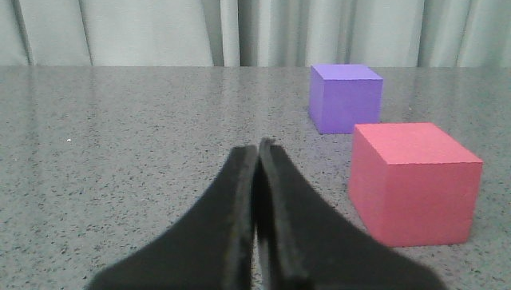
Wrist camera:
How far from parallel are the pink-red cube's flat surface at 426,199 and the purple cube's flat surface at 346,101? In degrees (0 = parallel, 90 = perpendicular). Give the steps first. Normal (right, down, forward): x=0.07, y=0.45, z=-0.89
Other normal: x=0.06, y=0.44, z=-0.90
Result: 1 deg.
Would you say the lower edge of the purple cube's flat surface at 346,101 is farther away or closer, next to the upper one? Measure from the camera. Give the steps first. Normal (right, down, forward): x=0.06, y=0.44, z=-0.90
Result: Farther away.
